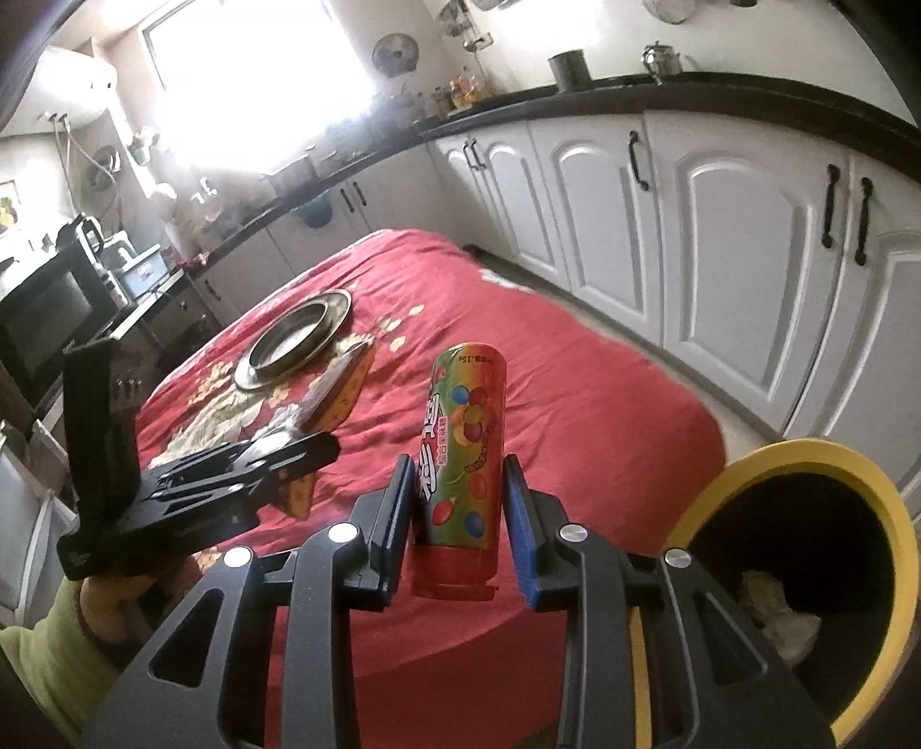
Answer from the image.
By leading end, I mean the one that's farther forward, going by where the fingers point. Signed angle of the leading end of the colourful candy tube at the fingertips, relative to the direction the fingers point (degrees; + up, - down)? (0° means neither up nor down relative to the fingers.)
44
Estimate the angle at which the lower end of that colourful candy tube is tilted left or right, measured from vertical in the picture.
left by 4°
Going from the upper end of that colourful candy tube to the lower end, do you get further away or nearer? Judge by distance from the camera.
nearer
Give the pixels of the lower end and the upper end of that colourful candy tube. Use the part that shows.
<454, 600> and <471, 342>
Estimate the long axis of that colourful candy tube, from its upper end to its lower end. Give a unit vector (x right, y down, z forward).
(-0.07, 0.85, -0.53)
